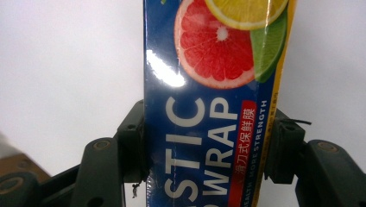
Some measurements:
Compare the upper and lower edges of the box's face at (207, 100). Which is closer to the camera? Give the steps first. Normal (right, down, forward): (-0.10, 0.24, -0.97)
Result: The upper edge.
